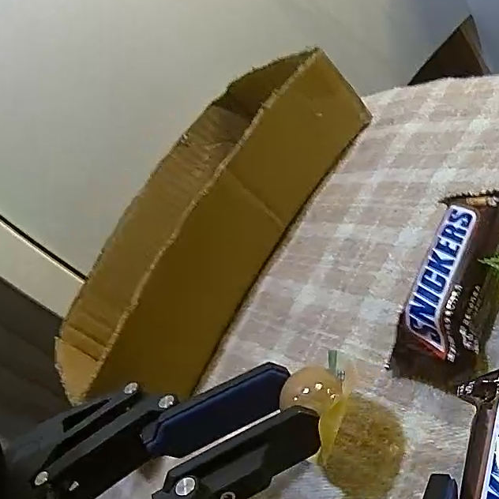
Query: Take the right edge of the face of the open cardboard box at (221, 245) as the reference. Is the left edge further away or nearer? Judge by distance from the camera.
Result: nearer
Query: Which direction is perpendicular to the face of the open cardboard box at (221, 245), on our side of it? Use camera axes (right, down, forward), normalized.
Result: [0.50, 0.13, -0.86]
